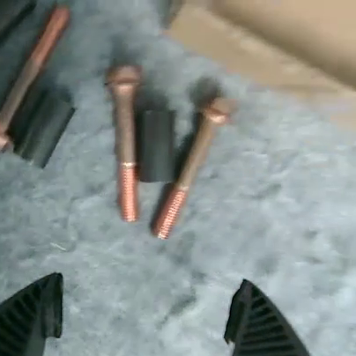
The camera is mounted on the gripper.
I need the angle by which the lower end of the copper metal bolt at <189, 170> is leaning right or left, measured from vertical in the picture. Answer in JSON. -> {"direction": "left", "degrees": 24}
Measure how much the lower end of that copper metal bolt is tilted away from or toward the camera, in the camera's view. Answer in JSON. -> {"direction": "away", "degrees": 4}
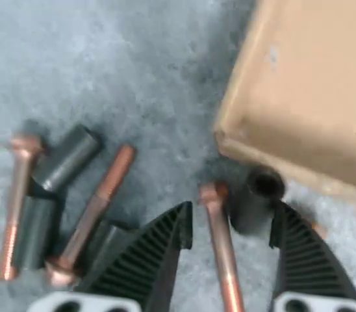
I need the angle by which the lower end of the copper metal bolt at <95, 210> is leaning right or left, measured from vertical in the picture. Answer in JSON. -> {"direction": "left", "degrees": 29}
